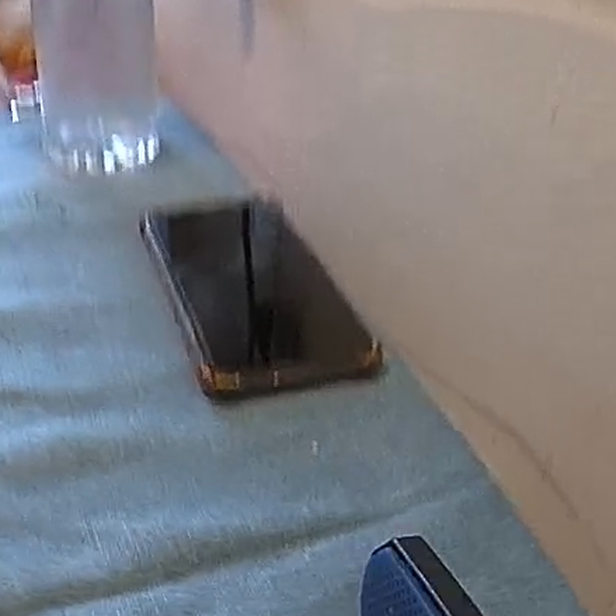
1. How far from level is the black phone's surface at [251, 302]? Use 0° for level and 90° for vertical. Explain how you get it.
Normal (right, down, forward): (0.06, -0.84, -0.53)
Up: (0.09, -0.86, -0.51)
Result: 3°
